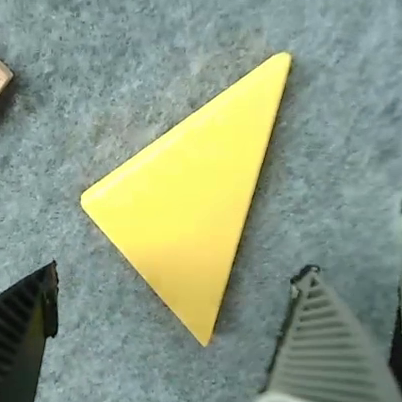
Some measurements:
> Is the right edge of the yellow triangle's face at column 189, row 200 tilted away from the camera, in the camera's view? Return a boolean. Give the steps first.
Normal (right, down, forward): x=0.20, y=0.37, z=-0.91
Result: true
